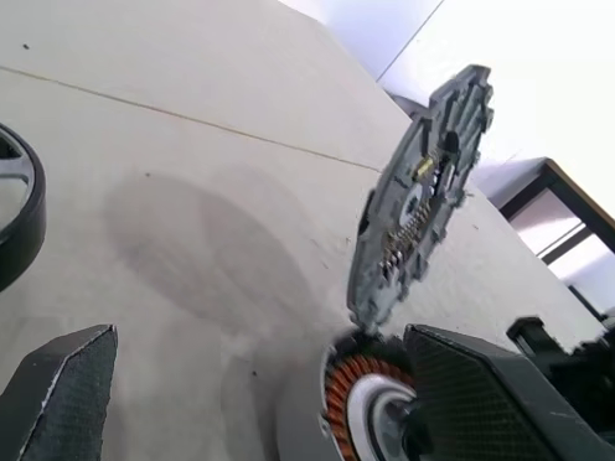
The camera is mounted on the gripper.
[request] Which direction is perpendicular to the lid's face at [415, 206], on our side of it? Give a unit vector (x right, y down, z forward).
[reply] (0.75, 0.39, -0.54)
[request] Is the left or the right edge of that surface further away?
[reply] Right
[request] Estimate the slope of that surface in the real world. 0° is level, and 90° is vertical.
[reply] 65 deg
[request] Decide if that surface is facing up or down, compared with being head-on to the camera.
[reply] Down
